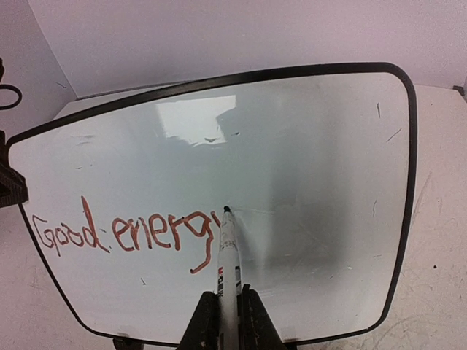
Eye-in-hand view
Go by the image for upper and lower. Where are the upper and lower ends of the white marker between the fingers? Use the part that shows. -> x=227, y=206 and x=229, y=349
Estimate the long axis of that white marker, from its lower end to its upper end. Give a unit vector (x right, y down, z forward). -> (-0.03, -0.31, 0.95)
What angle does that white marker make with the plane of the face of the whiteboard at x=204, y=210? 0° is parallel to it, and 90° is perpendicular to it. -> 83 degrees
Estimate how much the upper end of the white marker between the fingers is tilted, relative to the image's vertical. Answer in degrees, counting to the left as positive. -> 1
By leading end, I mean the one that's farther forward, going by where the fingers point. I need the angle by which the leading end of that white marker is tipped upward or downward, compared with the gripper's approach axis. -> 8 degrees downward
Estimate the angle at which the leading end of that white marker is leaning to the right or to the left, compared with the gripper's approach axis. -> 0 degrees
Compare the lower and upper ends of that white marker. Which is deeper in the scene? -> The upper end
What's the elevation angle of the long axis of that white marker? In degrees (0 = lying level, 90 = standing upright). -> 30 degrees
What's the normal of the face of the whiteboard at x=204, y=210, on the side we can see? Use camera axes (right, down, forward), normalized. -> (-0.09, 0.29, -0.95)
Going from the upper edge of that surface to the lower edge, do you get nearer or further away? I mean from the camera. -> Further away
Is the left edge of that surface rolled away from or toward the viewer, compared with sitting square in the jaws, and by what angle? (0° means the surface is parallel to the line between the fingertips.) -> 6 degrees away from the viewer
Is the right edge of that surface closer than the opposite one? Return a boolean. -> True
